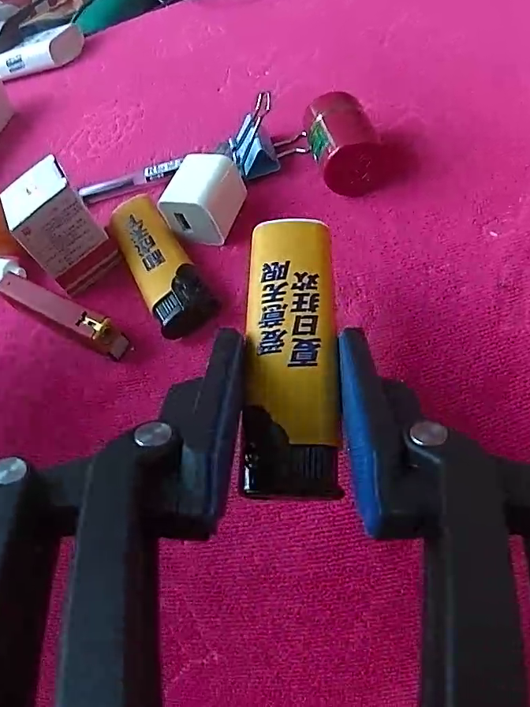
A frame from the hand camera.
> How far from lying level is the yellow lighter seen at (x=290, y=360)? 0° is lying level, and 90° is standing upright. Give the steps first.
Ends: upper (x=290, y=219); lower (x=290, y=499)
Axis, lower to upper (right, down, forward): (0.03, -0.91, 0.42)
Up: (-0.29, -0.44, -0.85)
Result: 2 degrees
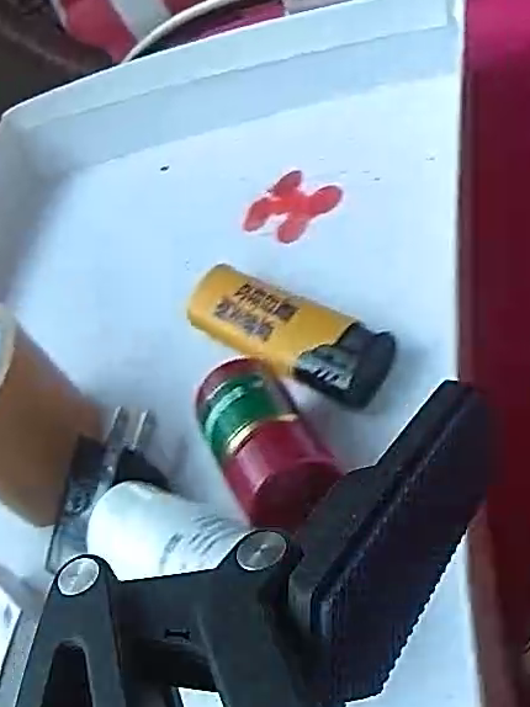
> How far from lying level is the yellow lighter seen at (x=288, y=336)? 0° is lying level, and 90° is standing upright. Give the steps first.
Ends: right (x=385, y=382); left (x=194, y=284)
Axis, left to right (right, down, forward): (0.66, 0.31, -0.69)
Up: (-0.51, -0.55, -0.67)
Result: 3 degrees
